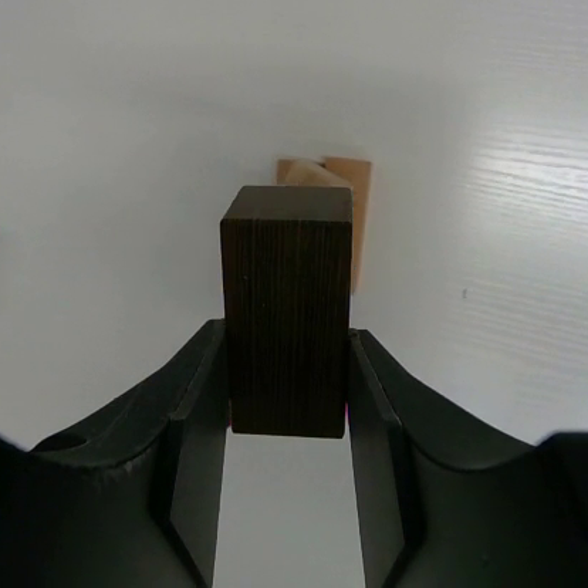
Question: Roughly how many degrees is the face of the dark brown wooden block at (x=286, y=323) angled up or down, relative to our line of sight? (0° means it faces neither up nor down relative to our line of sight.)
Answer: 26 deg down

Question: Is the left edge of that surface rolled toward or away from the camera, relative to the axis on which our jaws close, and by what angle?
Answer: 4 deg away from the camera

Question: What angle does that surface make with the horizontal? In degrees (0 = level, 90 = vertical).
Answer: 14 deg

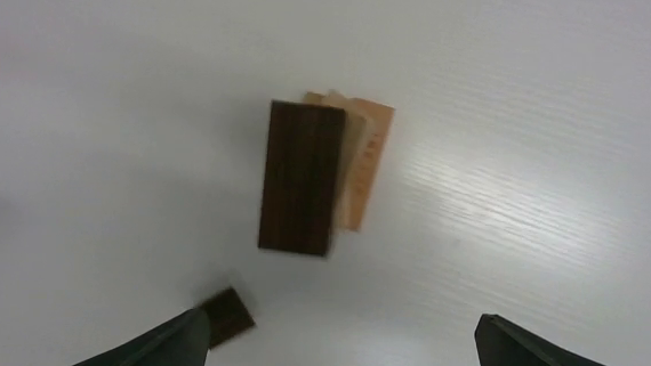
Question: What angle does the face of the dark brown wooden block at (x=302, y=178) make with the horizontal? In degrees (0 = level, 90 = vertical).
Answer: 1 deg

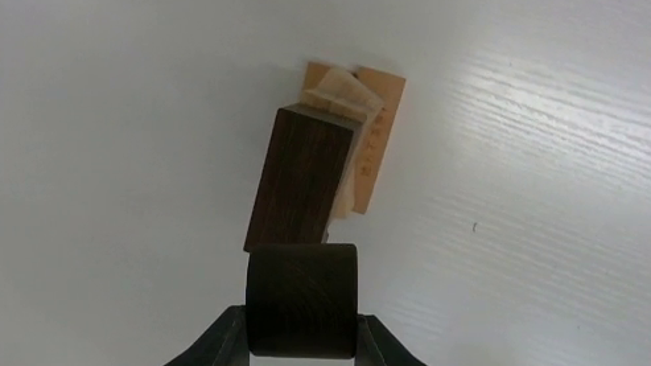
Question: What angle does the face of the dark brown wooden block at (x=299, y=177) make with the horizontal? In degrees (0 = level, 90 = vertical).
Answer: 1 deg

